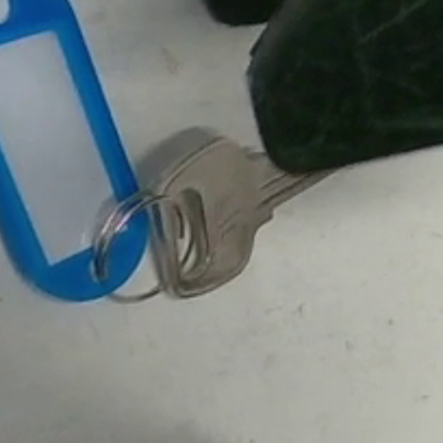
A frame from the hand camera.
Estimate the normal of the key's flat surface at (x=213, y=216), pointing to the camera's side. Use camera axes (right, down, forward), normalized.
(0.61, 0.05, -0.79)
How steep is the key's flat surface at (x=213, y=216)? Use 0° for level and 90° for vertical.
3°
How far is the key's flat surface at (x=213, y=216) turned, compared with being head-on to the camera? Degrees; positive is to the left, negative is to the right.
-37
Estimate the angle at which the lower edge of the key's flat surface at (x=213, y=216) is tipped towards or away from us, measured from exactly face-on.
3° away
